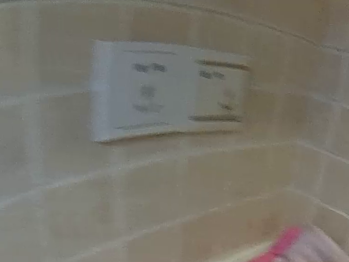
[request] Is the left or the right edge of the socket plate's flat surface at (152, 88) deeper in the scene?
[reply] The right edge.
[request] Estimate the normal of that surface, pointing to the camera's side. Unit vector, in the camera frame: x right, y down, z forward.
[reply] (0.63, 0.19, -0.75)
